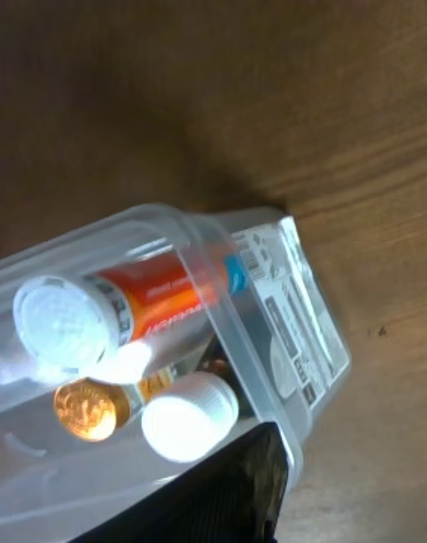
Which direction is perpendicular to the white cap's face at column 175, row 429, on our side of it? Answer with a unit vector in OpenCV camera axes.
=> x=-0.45, y=0.24, z=-0.86
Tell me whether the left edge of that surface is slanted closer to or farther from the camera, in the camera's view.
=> Farther from the camera
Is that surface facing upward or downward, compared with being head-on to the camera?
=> Downward
